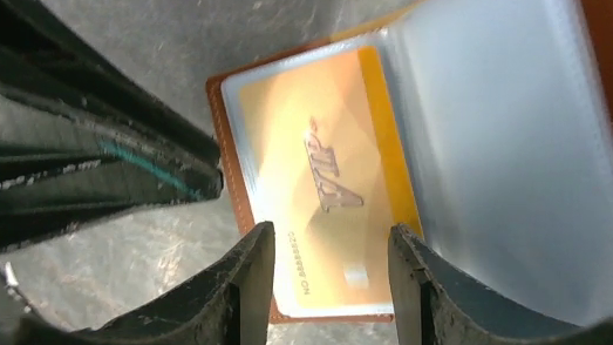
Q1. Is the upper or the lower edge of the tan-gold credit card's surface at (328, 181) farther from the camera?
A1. lower

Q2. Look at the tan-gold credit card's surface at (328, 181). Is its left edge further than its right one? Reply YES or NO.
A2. YES

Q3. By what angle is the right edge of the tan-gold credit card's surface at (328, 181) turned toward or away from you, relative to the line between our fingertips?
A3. toward by 28°

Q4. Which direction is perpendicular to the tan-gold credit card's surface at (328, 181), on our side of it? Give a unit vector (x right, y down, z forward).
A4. [-0.51, 0.18, -0.84]

